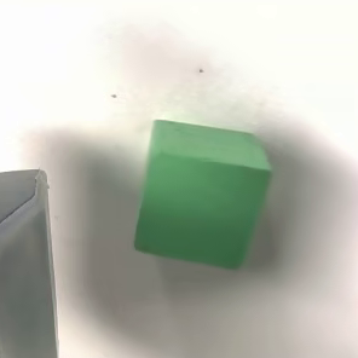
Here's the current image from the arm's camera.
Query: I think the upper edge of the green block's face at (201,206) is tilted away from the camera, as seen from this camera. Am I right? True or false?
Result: False
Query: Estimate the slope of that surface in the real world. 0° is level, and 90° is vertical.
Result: 1°
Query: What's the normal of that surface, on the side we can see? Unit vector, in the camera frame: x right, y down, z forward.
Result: (0.02, 0.36, -0.93)
